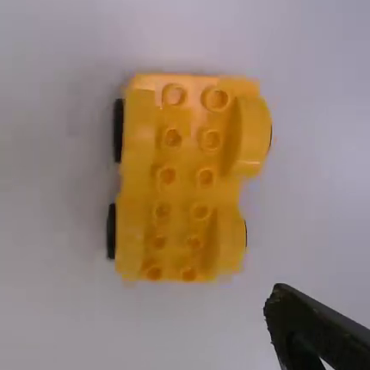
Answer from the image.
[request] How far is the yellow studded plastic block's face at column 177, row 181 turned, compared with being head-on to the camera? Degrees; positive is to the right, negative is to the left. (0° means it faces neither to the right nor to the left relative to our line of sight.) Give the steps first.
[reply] Normal (right, down, forward): x=0.24, y=0.36, z=-0.90
Result: 14
